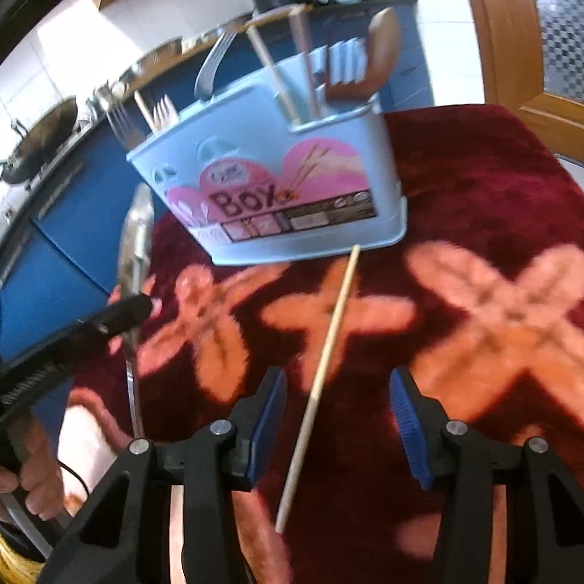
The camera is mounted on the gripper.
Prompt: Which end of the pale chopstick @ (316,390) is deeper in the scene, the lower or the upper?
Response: the upper end

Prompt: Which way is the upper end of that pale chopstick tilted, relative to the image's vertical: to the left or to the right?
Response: right

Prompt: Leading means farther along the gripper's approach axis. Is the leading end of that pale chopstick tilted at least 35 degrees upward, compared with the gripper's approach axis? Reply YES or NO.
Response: YES

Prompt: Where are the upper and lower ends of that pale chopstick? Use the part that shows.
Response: (356,244) and (276,533)

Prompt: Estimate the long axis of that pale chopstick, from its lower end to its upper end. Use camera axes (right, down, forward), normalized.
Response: x=0.31, y=-0.81, z=0.50

